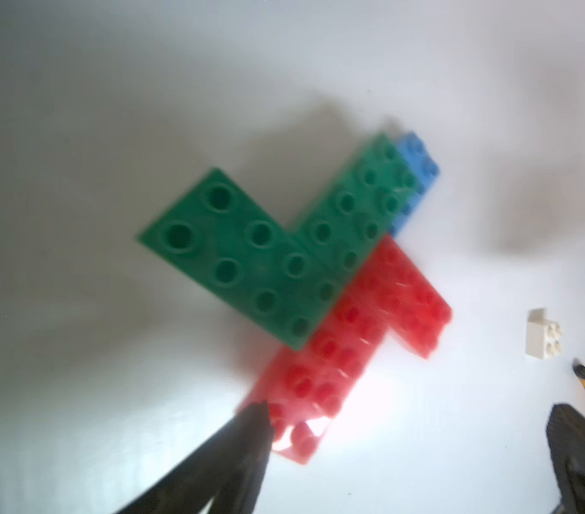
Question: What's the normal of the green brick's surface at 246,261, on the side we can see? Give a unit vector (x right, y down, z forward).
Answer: (0.31, 0.04, -0.95)

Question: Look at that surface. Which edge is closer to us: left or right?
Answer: left

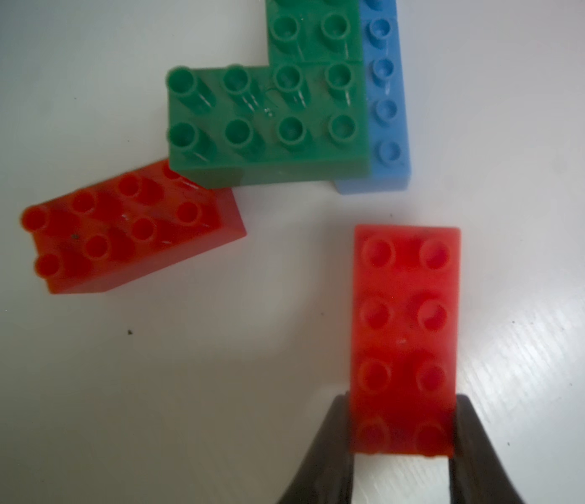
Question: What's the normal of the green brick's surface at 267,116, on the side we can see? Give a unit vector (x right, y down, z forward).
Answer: (-0.29, -0.03, -0.96)

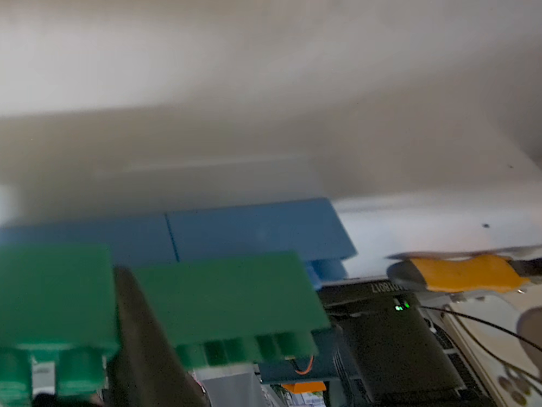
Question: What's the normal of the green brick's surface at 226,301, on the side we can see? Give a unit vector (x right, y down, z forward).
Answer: (0.45, -0.49, -0.75)

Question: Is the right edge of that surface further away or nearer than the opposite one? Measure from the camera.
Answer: further away

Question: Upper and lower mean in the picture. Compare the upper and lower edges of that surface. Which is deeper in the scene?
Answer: upper

